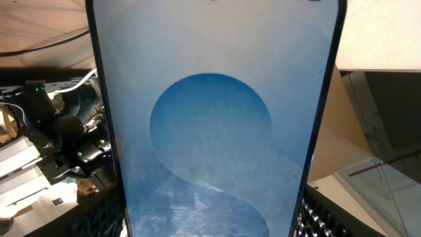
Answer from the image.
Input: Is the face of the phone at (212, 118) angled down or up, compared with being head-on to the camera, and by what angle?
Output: 21° down
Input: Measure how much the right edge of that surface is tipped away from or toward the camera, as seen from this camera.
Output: 1° toward
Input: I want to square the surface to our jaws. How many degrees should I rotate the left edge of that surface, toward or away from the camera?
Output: Turn it 1° toward the camera
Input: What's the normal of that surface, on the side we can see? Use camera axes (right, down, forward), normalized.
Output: [-0.03, 0.35, -0.94]
